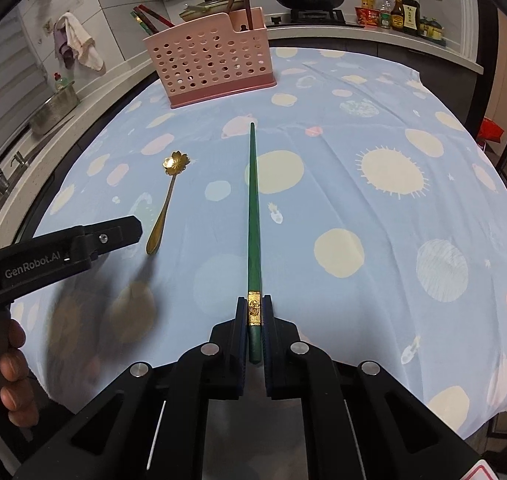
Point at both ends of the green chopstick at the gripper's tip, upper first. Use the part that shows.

(252, 122) and (256, 364)

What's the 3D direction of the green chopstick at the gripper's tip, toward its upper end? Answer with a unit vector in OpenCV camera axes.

[-0.01, -0.81, 0.59]

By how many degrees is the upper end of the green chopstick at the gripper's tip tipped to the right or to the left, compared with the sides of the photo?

1° left.

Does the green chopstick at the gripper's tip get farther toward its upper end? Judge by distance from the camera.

Yes.

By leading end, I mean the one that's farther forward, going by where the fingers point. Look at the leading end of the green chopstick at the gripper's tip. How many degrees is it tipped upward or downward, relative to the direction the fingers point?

41° up.

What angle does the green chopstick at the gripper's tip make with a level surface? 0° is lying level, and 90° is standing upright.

4°.

